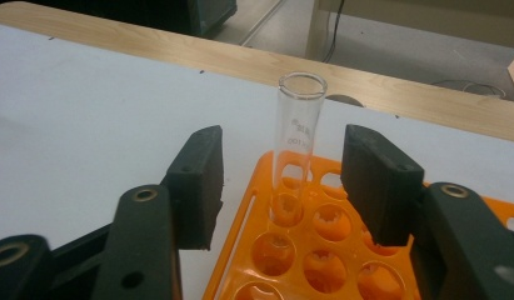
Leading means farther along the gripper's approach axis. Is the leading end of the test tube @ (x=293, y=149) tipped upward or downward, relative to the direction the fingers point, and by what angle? downward by 61°
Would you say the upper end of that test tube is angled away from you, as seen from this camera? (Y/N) N
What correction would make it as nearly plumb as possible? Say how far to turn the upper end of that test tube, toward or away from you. turn it toward me by 1°
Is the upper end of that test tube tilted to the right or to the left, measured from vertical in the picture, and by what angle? to the right by 8°
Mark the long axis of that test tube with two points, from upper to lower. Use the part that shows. (x=304, y=72) and (x=282, y=225)
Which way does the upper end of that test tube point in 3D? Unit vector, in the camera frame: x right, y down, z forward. [0.00, -0.68, -0.73]
